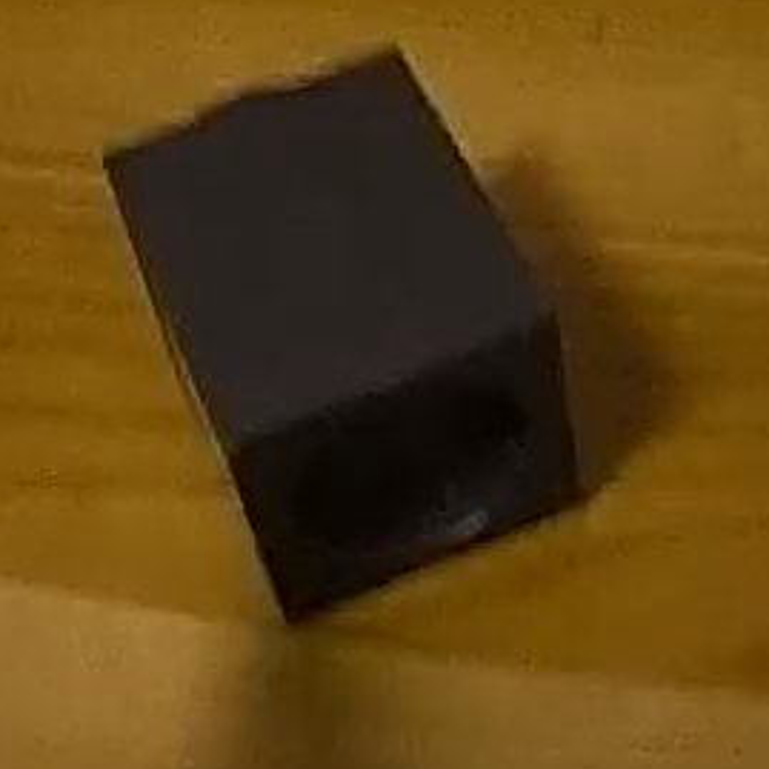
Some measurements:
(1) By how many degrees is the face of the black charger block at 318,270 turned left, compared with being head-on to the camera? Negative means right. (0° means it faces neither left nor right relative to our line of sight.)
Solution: 12
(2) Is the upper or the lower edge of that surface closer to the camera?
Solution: the lower edge
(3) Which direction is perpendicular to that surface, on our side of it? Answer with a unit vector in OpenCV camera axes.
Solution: [-0.14, -0.59, -0.79]
